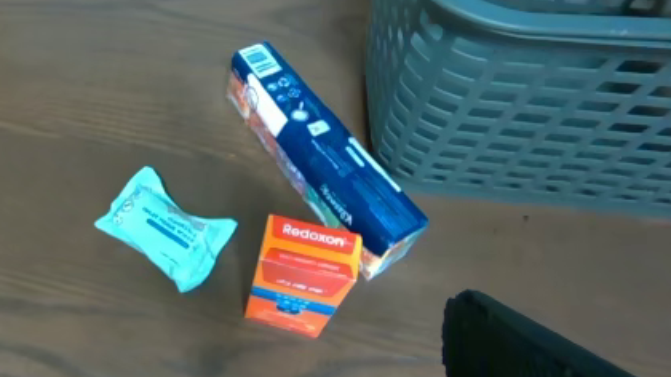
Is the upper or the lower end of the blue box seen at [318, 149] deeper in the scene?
Upper

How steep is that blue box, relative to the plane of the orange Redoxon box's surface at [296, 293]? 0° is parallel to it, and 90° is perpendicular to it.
45 degrees

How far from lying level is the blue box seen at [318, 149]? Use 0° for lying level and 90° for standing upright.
2 degrees

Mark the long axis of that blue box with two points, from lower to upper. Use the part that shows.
[407, 253] and [234, 53]

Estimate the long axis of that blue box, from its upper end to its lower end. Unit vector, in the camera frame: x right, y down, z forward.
x=0.59, y=0.73, z=-0.34

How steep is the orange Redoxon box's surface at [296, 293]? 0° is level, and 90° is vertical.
89 degrees

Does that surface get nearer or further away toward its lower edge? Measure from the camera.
Further away

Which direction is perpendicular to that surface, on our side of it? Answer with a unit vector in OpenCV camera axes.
x=-0.14, y=0.83, z=-0.55

